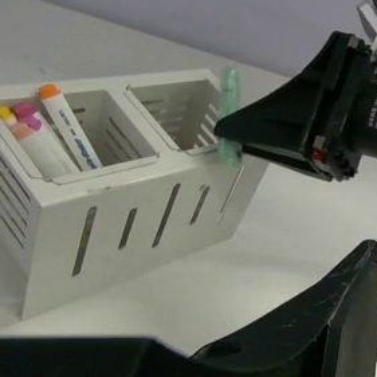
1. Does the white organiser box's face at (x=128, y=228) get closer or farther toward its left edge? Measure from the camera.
closer
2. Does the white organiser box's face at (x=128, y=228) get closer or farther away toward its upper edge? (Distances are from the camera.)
closer
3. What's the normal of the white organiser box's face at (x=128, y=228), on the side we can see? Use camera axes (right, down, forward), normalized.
(0.55, 0.68, -0.49)
